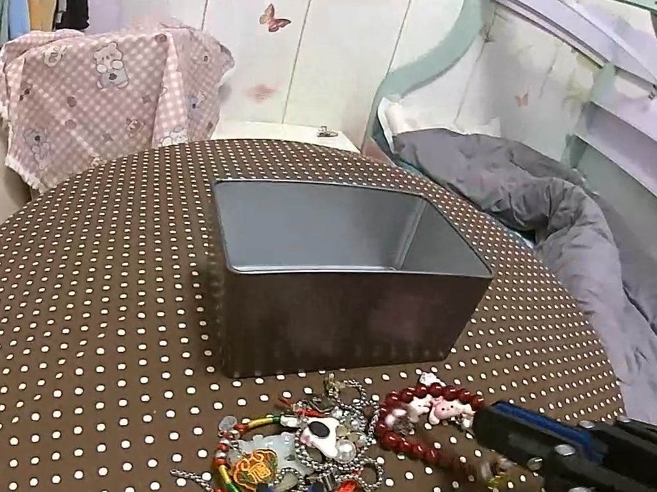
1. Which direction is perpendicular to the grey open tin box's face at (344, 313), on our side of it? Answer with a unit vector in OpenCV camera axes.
x=0.29, y=0.55, z=-0.78
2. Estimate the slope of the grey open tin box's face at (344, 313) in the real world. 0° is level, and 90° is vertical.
90°.
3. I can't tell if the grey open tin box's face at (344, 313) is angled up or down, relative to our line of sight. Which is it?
Down.
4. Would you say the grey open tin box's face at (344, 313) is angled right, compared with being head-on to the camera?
Yep.
